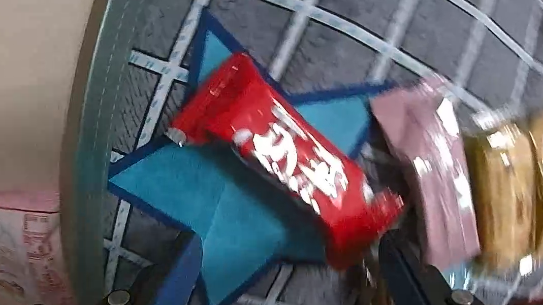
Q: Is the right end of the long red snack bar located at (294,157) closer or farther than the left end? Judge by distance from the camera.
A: farther
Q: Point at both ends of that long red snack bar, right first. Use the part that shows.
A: (380,236) and (207,78)
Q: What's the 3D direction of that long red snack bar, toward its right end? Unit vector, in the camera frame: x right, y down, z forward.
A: x=0.74, y=0.67, z=0.08
